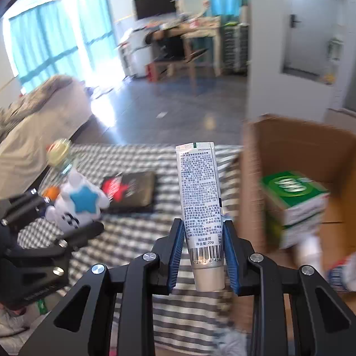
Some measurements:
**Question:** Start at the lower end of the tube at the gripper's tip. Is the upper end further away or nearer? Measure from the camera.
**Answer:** further away

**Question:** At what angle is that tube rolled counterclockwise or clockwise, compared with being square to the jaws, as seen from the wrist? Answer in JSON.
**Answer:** {"direction": "CCW", "degrees": 9}

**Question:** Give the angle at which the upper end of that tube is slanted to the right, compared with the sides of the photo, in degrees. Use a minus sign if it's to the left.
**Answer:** -7

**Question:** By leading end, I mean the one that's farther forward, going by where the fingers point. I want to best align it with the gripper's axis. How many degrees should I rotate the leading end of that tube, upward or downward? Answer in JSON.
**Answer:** {"turn": "down", "degrees": 55}

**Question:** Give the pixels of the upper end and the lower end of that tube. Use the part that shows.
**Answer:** (193, 142) and (212, 291)

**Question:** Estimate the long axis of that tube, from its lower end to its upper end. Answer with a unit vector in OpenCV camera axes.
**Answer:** [-0.08, -0.93, 0.36]

